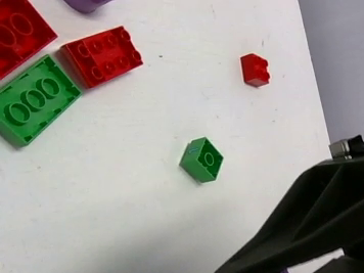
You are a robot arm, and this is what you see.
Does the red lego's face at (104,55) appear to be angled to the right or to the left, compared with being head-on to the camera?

To the right.

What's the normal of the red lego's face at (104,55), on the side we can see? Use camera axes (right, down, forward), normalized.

(0.71, -0.22, -0.67)

